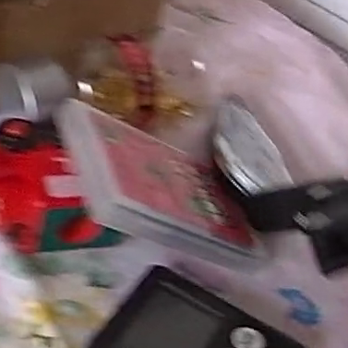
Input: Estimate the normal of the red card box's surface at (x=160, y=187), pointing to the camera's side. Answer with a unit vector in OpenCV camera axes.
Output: (0.65, -0.65, -0.39)
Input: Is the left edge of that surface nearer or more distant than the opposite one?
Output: Nearer
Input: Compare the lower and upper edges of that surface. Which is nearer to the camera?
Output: Lower
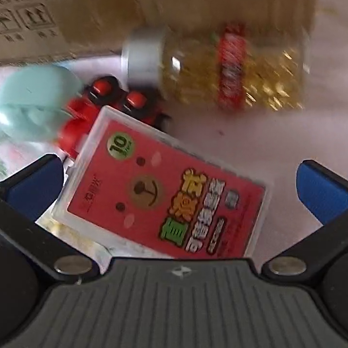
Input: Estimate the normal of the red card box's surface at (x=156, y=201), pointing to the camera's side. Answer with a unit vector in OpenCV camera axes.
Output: (0.26, -0.13, -0.96)
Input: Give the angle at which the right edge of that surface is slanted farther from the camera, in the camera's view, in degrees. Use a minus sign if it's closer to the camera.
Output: 12
